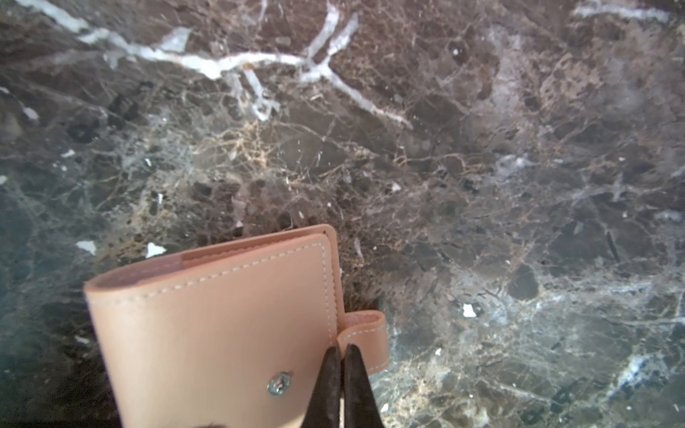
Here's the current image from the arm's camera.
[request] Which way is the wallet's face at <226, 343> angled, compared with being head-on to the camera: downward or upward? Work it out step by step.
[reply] Normal (right, down, forward): (0.42, 0.08, -0.90)
Result: down
